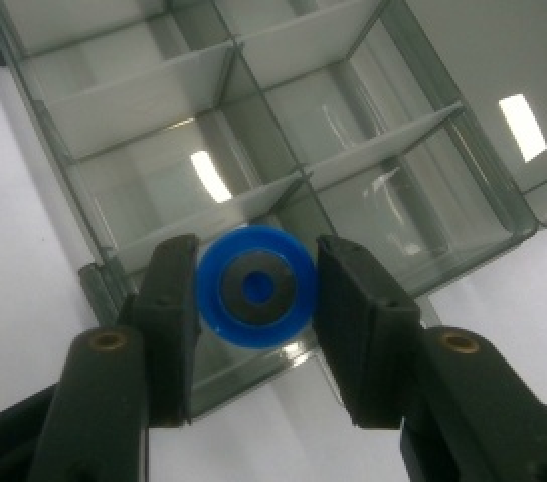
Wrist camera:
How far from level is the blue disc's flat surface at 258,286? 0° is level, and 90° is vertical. 16°
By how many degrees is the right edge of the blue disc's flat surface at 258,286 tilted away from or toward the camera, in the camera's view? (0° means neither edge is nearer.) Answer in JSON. {"direction": "away", "degrees": 1}
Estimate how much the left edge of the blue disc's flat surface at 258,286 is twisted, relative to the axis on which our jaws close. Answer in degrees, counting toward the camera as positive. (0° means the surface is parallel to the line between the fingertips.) -4
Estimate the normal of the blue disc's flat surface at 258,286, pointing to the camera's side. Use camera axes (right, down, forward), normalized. [0.06, -0.02, -1.00]
